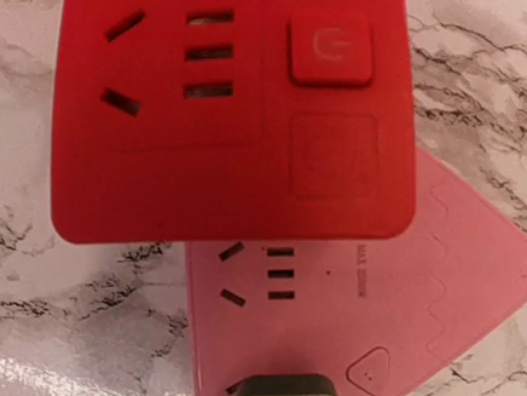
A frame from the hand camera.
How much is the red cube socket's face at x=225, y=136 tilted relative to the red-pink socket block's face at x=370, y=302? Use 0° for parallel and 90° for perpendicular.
3°
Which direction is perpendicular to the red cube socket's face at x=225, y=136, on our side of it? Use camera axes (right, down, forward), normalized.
x=-0.03, y=-0.03, z=-1.00
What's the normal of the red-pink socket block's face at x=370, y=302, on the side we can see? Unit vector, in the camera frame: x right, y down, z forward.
x=-0.05, y=-0.08, z=-1.00
